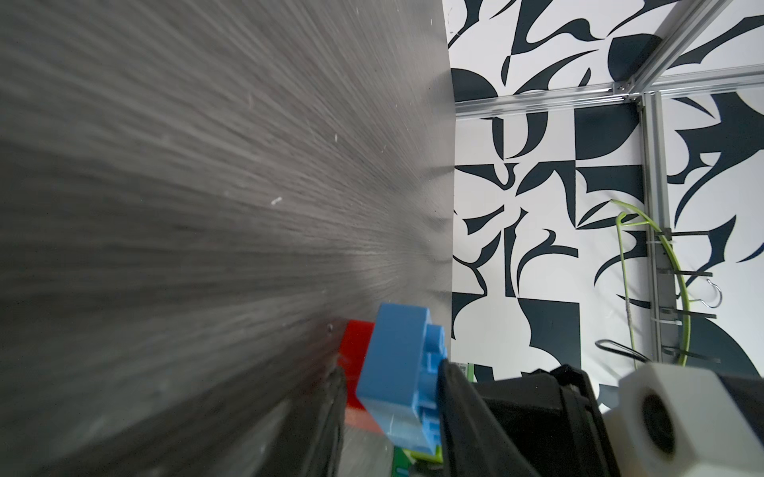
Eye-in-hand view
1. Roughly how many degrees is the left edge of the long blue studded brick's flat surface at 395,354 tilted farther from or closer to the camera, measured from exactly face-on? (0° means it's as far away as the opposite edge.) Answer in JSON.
{"direction": "farther", "degrees": 7}
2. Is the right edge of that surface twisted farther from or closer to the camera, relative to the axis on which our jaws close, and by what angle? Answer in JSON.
{"direction": "closer", "degrees": 8}
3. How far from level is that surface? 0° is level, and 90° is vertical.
86 degrees
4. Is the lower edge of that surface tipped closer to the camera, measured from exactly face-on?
yes
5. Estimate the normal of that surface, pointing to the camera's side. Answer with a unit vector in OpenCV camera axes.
(-0.16, -0.63, -0.76)
